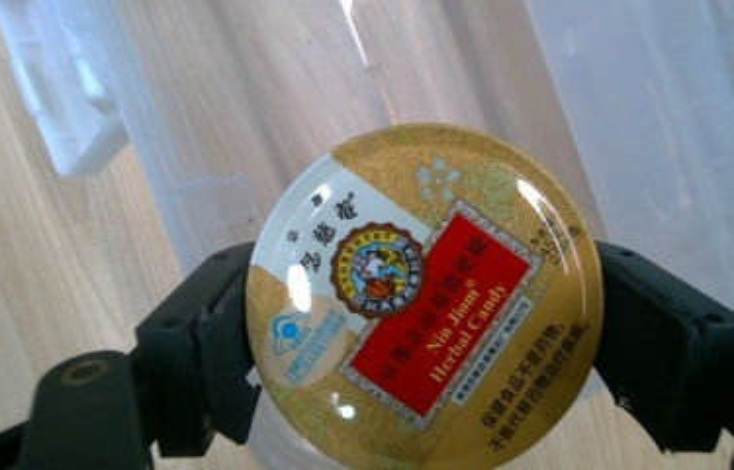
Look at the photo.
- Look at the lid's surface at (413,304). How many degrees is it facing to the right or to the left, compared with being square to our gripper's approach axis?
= 3 degrees to the left.
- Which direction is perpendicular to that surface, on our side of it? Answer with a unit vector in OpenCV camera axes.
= [-0.08, 0.03, -1.00]
